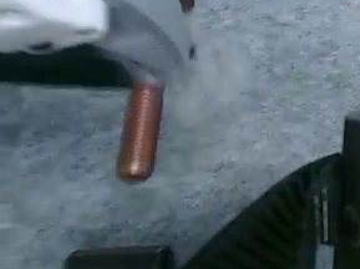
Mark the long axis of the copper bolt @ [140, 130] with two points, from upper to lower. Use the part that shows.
[148, 81] and [132, 181]

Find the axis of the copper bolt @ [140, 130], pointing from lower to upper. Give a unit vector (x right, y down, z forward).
[0.09, -0.97, 0.22]

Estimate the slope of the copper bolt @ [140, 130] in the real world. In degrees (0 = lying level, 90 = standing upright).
29 degrees

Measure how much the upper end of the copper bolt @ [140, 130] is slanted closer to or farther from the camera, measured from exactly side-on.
Farther by 13 degrees

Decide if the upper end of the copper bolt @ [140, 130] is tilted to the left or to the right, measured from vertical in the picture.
Right

